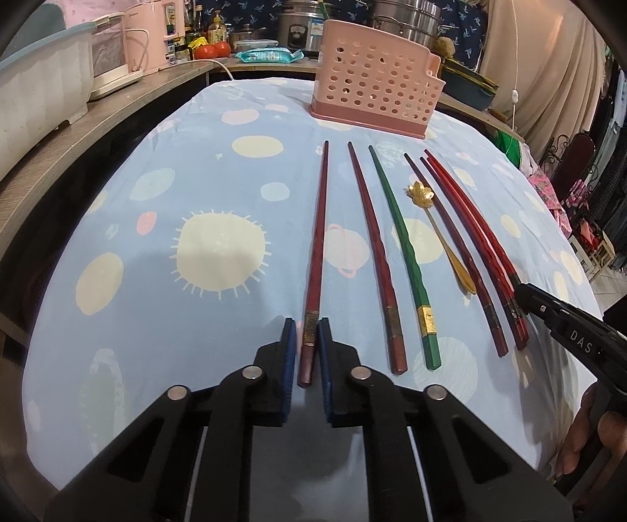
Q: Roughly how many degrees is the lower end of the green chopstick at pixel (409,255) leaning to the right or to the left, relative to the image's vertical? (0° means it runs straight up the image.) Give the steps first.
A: Ends: lower (435,369); upper (369,146)
Result: 16 degrees right
